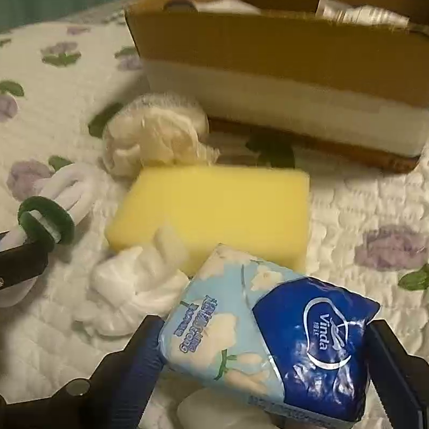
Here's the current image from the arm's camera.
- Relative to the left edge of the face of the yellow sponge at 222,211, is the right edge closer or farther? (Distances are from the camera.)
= Closer
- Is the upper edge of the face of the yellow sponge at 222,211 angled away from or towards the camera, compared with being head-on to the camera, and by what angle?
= 44 degrees away
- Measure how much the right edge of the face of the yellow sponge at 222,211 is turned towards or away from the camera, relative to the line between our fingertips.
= 1 degree towards
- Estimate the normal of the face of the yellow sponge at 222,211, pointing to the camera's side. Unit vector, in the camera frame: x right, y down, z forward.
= [-0.13, -0.68, -0.72]
